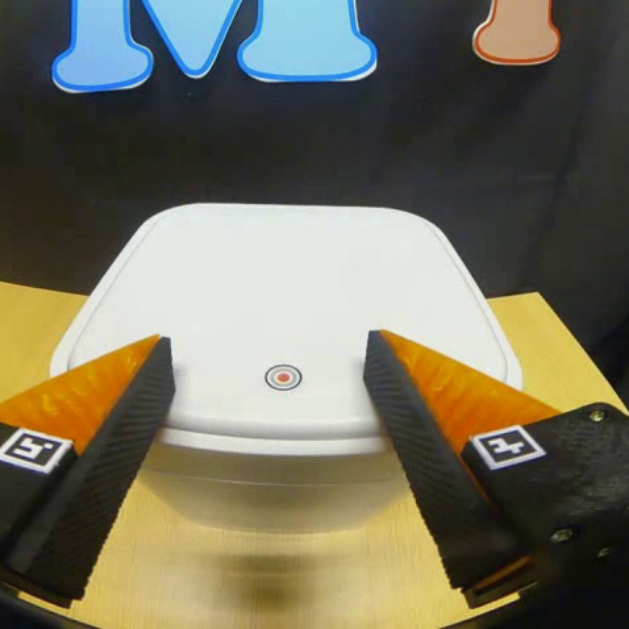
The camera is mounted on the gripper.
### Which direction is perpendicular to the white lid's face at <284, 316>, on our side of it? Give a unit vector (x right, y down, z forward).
x=0.04, y=-0.72, z=-0.69

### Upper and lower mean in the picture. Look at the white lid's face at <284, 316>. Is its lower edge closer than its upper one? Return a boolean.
True

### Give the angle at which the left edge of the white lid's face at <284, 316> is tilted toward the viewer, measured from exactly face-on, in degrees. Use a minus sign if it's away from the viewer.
1

